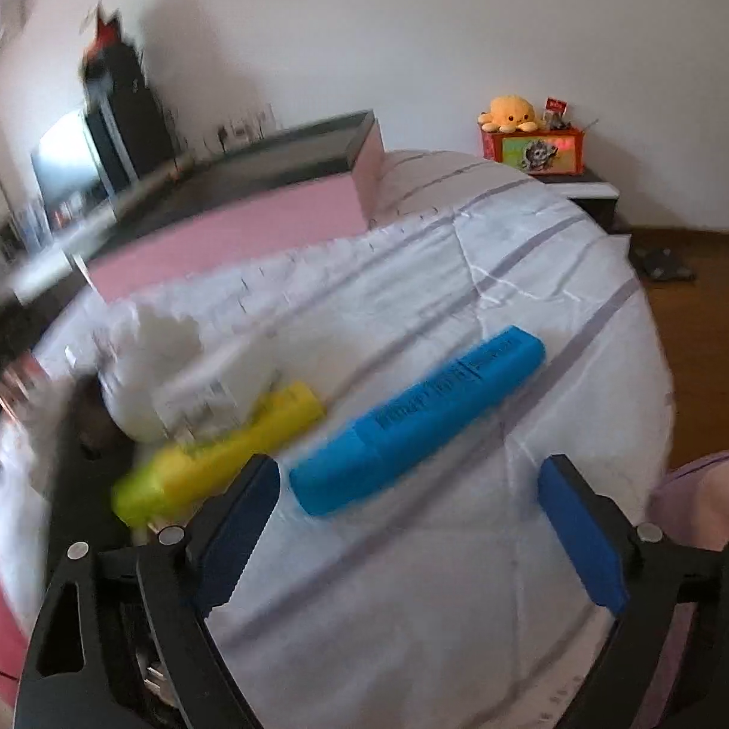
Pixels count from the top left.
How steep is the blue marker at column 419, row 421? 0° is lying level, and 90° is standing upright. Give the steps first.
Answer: Ends: left column 297, row 501; right column 537, row 335
Axis, right to left (right, down, forward): (-0.83, 0.51, -0.22)
Up: (-0.25, -0.67, -0.70)
Result: 1°
